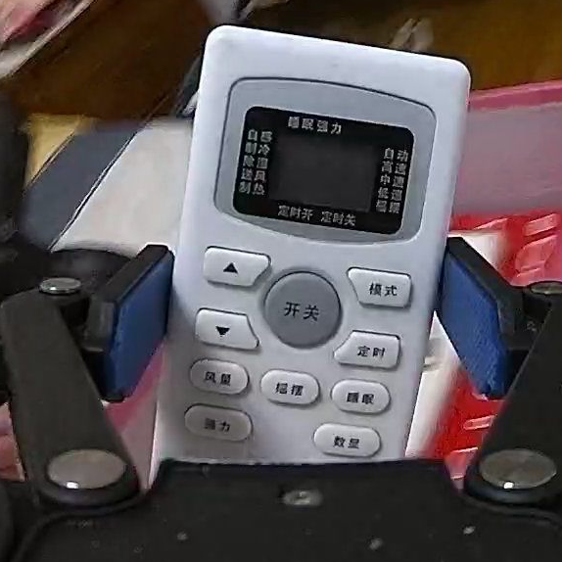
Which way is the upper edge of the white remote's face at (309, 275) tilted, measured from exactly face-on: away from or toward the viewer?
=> Toward
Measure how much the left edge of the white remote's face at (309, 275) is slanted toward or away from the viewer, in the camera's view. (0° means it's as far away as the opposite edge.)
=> Away by 3°
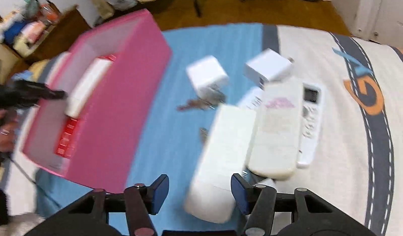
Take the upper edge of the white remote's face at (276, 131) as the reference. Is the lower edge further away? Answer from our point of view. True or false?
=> False
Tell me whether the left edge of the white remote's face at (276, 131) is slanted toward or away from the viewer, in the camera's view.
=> Away
